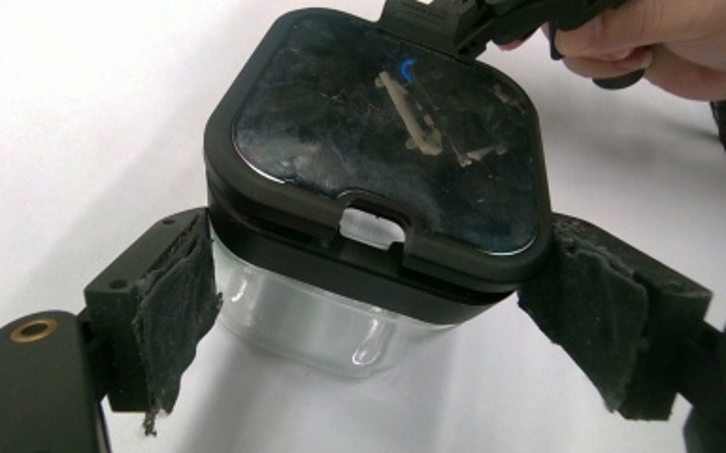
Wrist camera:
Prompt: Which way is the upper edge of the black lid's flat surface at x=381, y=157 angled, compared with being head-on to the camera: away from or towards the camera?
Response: away

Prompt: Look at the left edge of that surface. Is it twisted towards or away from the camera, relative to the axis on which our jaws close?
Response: towards

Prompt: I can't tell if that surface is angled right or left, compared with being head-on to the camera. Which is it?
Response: right

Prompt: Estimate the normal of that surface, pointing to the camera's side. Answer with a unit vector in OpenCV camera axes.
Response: [0.24, -0.51, -0.82]

